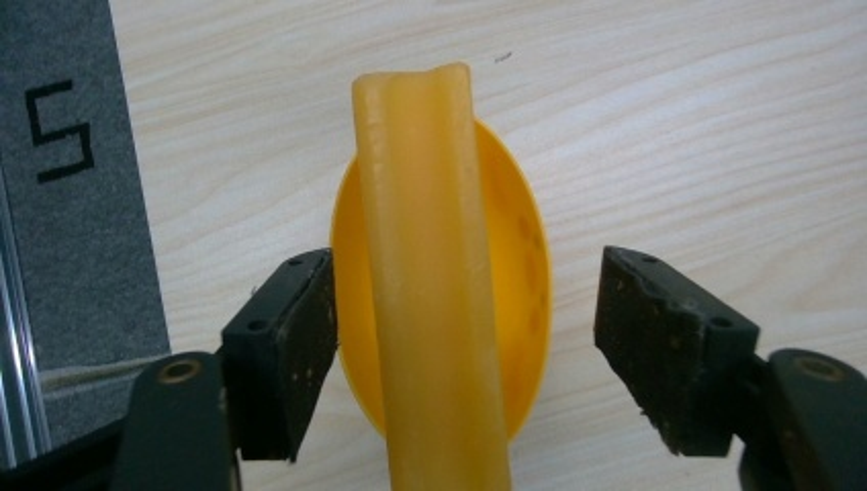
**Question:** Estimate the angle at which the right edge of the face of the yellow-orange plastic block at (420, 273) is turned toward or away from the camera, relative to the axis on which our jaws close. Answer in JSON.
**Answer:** {"direction": "toward", "degrees": 2}

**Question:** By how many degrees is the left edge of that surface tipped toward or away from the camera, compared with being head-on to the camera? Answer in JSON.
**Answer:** {"direction": "away", "degrees": 3}

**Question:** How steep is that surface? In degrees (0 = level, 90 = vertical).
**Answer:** 4°.

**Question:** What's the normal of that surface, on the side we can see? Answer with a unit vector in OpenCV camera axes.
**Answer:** (-0.03, -0.04, -1.00)

